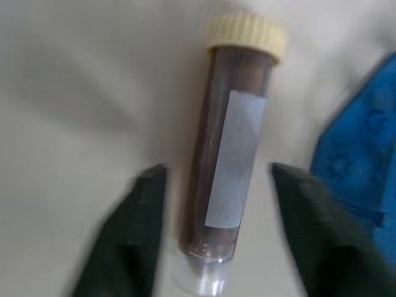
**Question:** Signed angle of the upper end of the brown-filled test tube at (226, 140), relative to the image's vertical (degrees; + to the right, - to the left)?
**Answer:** 9

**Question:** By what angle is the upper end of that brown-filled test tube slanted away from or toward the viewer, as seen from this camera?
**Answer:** 4° toward.

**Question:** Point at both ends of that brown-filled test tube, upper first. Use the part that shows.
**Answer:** (247, 13) and (206, 261)

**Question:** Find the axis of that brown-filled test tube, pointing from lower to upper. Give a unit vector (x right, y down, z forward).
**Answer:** [0.15, -0.98, -0.11]

